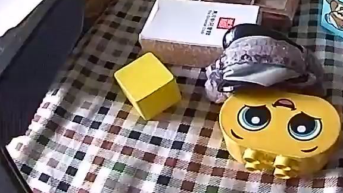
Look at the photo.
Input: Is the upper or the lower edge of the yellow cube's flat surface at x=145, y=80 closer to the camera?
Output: The lower edge
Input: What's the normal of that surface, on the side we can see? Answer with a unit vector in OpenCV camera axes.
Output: [-0.19, -0.51, -0.84]
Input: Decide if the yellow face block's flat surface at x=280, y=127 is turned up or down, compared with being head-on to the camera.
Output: Up
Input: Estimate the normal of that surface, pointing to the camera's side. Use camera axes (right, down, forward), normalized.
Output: [-0.20, -0.51, -0.84]
